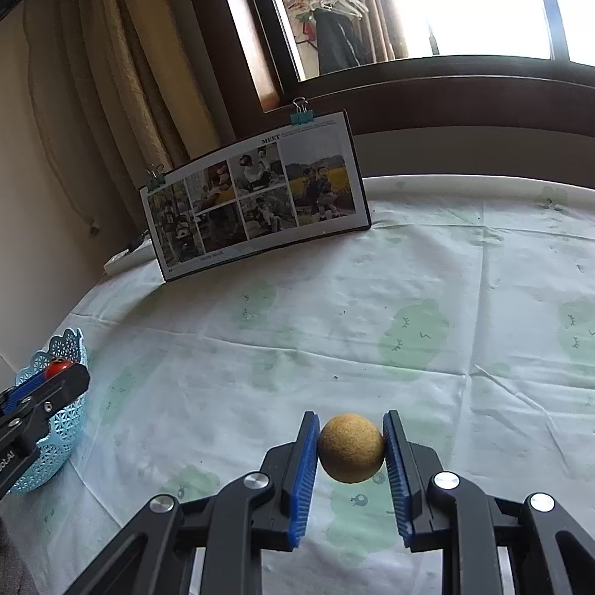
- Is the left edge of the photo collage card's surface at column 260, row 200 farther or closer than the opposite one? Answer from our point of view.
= Farther
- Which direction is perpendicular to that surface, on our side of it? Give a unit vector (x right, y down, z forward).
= x=-0.22, y=0.33, z=-0.92
